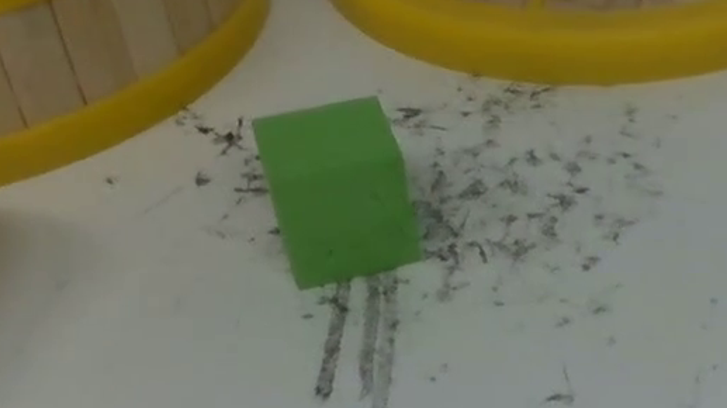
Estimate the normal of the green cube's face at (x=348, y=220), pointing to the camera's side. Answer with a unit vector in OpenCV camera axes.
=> x=0.13, y=0.47, z=-0.87
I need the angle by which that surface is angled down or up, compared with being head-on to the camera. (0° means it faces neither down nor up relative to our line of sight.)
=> 29° down
